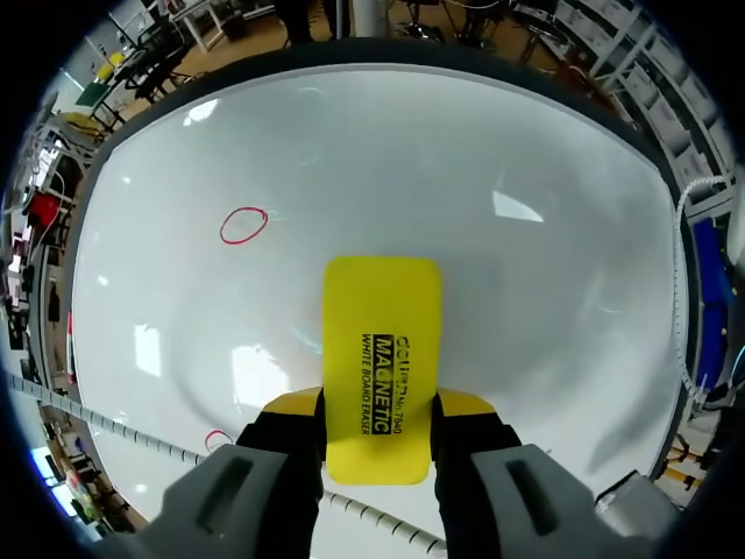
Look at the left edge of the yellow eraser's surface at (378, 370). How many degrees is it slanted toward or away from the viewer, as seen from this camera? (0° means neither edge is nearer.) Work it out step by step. Normal (right, down, forward): (0.02, -0.12, -0.99)
Result: 2° toward
